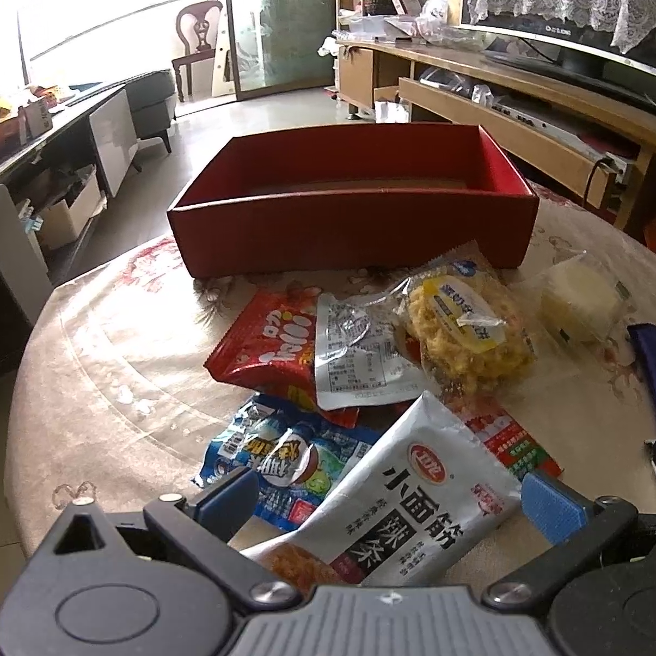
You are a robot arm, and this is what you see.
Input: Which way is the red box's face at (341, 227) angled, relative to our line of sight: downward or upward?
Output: Downward.
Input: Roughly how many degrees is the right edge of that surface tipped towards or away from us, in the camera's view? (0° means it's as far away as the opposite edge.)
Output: Towards us by 3°.
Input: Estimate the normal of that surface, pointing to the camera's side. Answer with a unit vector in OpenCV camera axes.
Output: x=-0.05, y=0.71, z=-0.71
